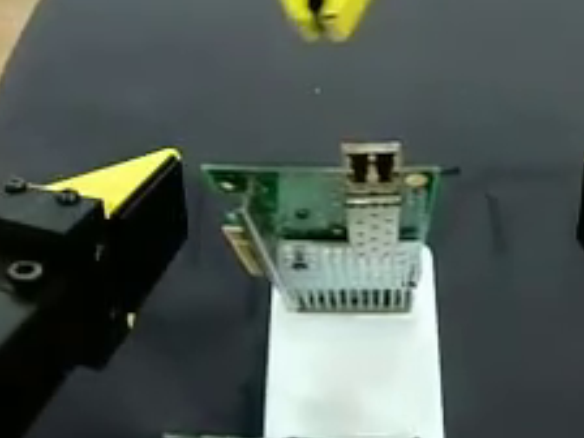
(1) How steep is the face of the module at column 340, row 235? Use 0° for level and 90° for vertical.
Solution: 87 deg.
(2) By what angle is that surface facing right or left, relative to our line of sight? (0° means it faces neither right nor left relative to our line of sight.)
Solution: Left by 5 deg.
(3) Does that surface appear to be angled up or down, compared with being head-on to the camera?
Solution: Down.
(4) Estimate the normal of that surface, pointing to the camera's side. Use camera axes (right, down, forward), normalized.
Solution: x=-0.10, y=0.89, z=-0.44
